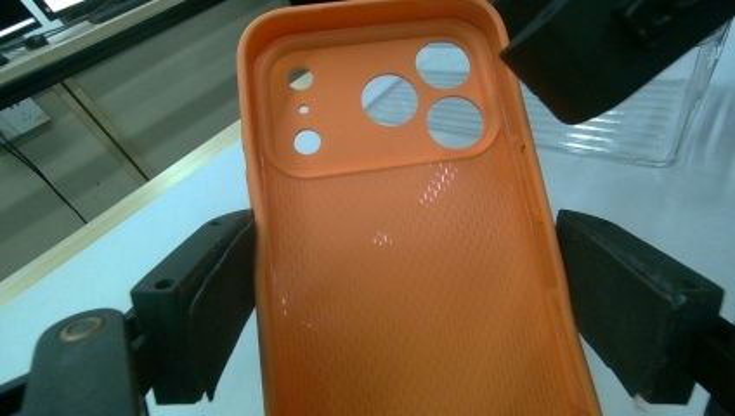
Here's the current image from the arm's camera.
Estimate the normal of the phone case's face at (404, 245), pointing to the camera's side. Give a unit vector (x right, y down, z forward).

[0.04, -0.22, -0.98]

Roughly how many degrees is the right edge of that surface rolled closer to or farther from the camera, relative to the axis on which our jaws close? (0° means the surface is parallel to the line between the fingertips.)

2 degrees farther.

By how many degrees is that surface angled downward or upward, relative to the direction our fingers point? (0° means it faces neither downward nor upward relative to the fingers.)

31 degrees up.

